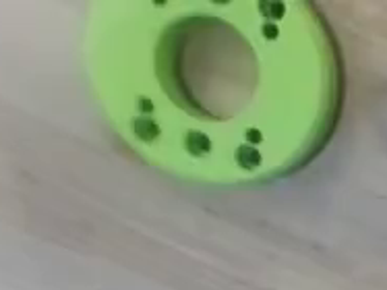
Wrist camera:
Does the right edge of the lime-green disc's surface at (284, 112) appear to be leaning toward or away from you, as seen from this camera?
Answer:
toward me
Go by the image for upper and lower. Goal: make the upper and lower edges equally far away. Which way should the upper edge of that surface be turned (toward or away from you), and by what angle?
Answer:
turn it away from me by 1 degree
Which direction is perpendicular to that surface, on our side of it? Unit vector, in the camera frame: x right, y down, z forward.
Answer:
(-0.36, 0.07, -0.93)
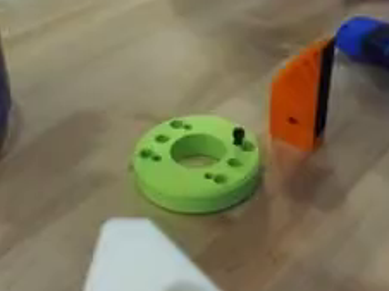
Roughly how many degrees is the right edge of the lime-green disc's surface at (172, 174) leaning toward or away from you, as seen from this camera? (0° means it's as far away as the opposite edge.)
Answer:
toward me by 5 degrees
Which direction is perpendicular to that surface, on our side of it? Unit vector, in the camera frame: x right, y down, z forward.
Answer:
(-0.04, -0.78, -0.63)
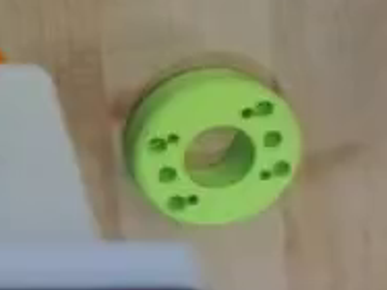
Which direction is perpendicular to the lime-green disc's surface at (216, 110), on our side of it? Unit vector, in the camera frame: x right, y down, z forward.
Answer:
(0.38, 0.48, -0.79)
